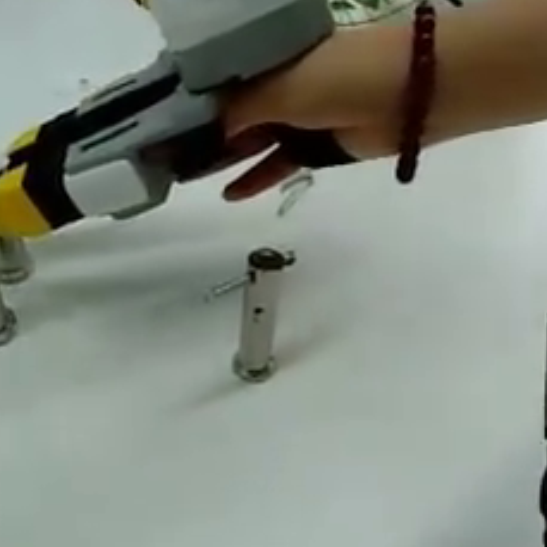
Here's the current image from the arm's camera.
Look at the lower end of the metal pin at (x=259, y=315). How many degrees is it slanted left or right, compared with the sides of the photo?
7 degrees left

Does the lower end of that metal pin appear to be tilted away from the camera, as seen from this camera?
yep

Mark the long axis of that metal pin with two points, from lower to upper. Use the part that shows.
(x=251, y=381) and (x=267, y=248)

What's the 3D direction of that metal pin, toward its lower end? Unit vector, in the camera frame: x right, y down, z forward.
[-0.10, 0.74, 0.66]

